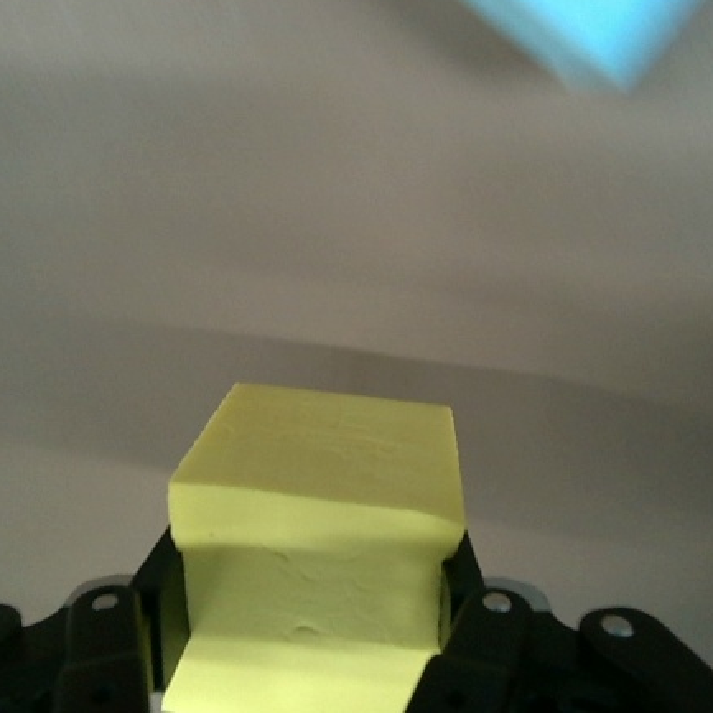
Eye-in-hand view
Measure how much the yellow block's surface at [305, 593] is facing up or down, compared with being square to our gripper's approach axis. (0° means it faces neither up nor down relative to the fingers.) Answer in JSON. {"direction": "down", "degrees": 11}
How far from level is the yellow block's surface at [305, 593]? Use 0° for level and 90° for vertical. 8°
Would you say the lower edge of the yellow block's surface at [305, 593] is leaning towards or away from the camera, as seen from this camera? away
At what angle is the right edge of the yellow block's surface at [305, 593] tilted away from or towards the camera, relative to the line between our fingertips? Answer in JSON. {"direction": "towards", "degrees": 1}
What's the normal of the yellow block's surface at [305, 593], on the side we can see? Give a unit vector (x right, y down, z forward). [-0.01, 0.32, -0.95]
